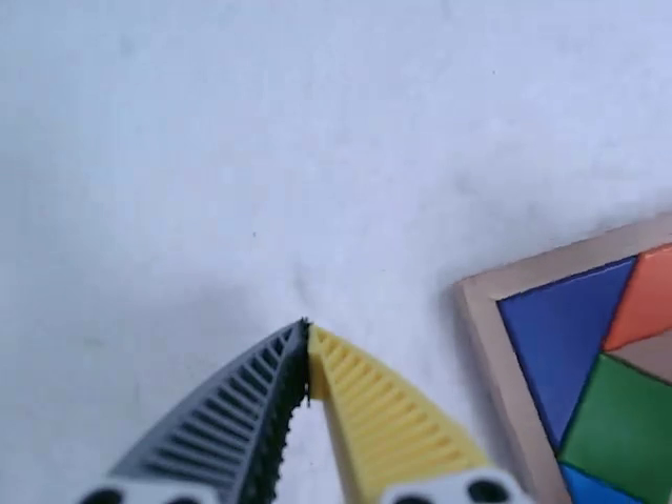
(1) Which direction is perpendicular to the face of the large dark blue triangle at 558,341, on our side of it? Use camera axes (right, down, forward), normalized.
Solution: x=-0.02, y=-0.20, z=-0.98
